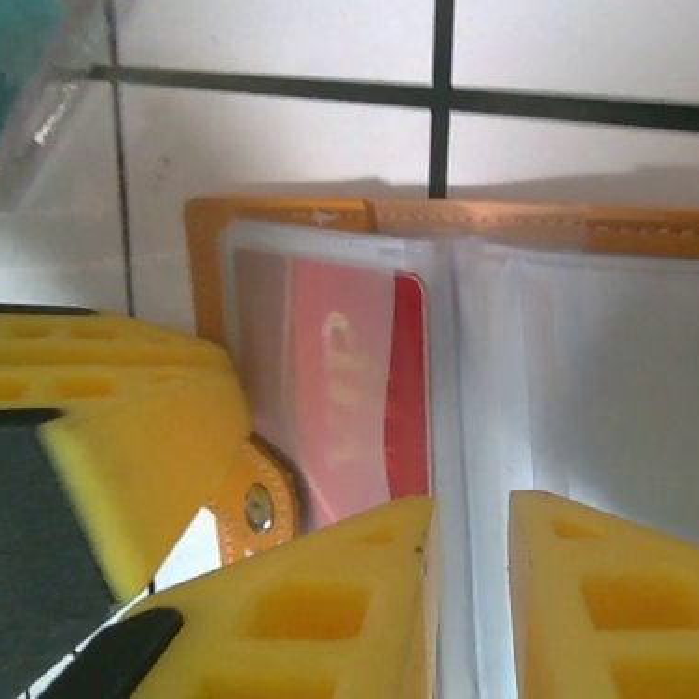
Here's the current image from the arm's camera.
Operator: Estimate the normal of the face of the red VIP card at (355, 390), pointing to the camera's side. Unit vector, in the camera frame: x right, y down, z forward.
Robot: (-0.72, 0.23, -0.66)
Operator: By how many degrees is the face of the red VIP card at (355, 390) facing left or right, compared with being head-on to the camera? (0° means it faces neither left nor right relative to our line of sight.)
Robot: 48 degrees left
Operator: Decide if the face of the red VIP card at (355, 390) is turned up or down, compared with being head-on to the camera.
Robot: Down
